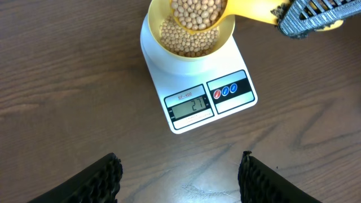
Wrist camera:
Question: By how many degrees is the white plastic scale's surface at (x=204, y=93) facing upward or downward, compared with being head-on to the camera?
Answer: 7 deg up

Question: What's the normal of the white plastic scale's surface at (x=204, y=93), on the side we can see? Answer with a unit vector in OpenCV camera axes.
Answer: x=0.05, y=-0.07, z=-1.00

